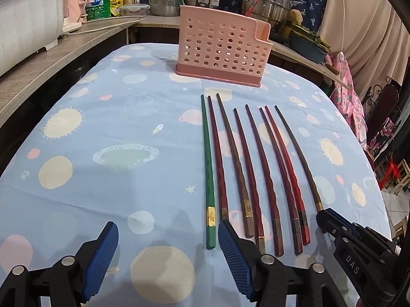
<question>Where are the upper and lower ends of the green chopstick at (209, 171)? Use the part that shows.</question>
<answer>(202, 94) and (210, 249)</answer>
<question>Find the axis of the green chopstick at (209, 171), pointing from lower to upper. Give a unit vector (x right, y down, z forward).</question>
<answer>(-0.04, -0.75, 0.66)</answer>
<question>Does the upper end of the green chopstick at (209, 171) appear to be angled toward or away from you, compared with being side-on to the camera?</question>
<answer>away</answer>
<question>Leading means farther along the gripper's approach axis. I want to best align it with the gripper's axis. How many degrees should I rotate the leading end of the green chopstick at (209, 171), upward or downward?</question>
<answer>turn it down by 39 degrees</answer>
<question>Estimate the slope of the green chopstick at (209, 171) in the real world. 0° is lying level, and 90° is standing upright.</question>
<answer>0 degrees</answer>
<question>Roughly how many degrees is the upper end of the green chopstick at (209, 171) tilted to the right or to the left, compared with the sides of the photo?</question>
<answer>left by 3 degrees</answer>
